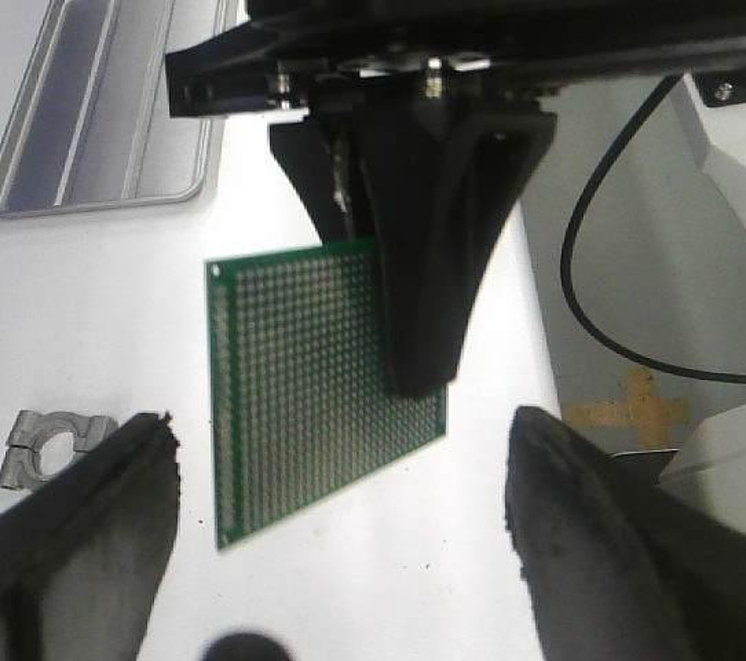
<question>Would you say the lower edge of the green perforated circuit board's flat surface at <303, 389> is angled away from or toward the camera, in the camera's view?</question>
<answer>away</answer>
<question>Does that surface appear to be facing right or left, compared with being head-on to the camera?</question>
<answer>right</answer>
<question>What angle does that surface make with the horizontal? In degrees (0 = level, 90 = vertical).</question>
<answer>66 deg</answer>
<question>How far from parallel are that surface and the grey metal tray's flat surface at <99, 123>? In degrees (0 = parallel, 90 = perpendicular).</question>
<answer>66 deg</answer>
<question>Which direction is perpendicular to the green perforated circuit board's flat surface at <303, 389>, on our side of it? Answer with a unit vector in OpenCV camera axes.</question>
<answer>(0.73, 0.18, -0.65)</answer>
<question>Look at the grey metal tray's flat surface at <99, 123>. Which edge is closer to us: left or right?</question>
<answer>right</answer>
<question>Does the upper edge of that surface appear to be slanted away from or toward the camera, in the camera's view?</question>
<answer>away</answer>
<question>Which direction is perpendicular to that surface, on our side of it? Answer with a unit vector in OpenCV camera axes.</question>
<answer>(-0.11, -0.47, -0.88)</answer>
